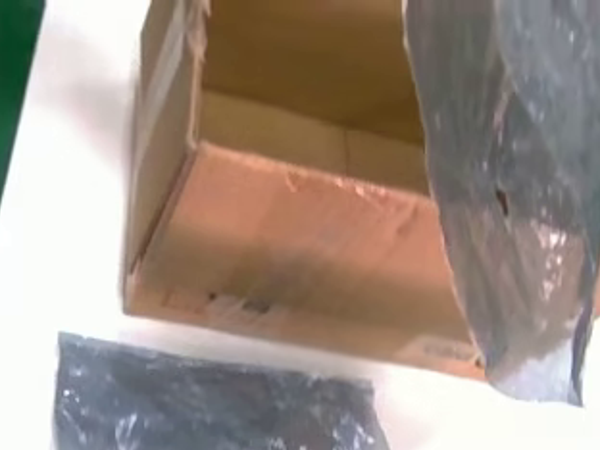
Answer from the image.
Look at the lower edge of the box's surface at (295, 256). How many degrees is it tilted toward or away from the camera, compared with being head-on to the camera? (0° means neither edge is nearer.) away from the camera by 54 degrees
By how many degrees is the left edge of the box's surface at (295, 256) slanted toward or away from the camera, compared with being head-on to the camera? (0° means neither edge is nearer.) toward the camera by 3 degrees
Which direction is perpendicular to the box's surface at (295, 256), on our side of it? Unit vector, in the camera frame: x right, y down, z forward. x=0.04, y=0.78, z=-0.62
